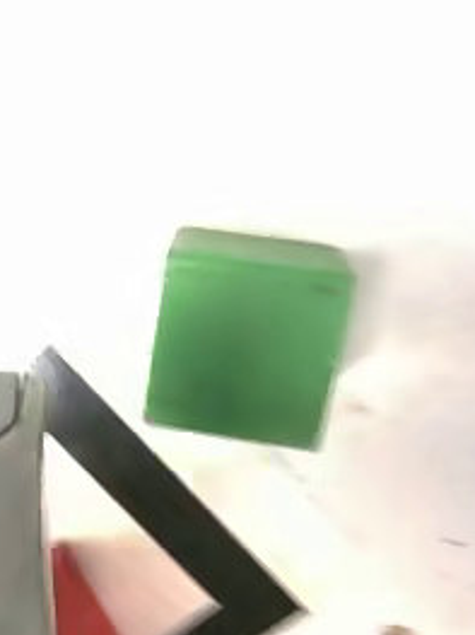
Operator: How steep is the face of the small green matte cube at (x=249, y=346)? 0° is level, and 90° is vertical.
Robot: 2°.
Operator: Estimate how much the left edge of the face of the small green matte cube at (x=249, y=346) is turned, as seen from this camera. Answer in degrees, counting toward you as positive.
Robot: 1
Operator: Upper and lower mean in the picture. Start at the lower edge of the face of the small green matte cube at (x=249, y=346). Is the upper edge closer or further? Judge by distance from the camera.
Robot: Closer.
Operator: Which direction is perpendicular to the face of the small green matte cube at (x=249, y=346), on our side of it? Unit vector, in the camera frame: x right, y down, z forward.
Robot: (0.01, 0.26, -0.97)
